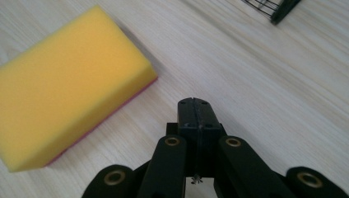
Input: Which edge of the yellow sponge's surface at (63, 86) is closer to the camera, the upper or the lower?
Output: Lower.
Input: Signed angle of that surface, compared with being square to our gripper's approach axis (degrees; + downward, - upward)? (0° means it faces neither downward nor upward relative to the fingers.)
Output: -32
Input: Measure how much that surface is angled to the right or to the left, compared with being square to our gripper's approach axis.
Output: Left by 4°.
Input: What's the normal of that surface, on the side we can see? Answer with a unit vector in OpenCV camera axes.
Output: (-0.05, -0.25, -0.97)
